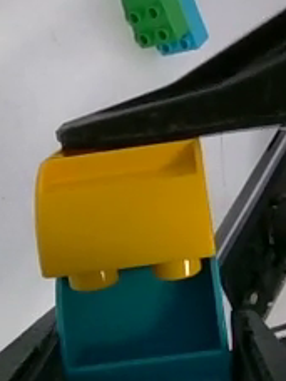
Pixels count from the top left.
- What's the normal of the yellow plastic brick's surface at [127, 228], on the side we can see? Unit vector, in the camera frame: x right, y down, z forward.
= x=0.00, y=0.10, z=-0.99
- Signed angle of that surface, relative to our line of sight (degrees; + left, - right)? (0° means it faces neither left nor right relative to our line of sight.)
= 1
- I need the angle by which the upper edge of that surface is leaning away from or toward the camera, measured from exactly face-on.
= 9 degrees toward the camera
